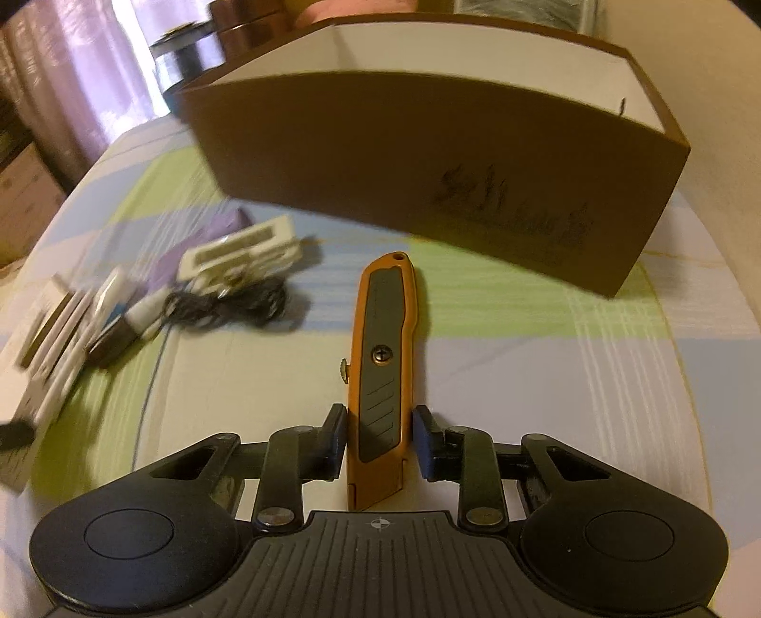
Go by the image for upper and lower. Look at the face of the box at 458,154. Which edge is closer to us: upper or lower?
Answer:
the upper edge
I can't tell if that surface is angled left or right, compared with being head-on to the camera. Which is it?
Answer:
left
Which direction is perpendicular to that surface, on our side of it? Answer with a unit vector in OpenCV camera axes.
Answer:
(-0.43, 0.78, -0.46)
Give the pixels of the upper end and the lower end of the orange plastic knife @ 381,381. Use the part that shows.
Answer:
389,251 and 371,511
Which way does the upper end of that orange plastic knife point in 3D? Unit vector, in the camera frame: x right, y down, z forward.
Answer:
(0.07, -0.84, 0.54)
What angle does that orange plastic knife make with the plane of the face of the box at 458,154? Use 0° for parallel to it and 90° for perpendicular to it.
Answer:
68 deg
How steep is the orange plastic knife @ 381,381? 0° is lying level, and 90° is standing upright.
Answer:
1 deg
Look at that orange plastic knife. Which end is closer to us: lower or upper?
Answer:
the lower end
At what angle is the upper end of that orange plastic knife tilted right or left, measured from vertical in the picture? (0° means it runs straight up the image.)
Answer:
4 deg right
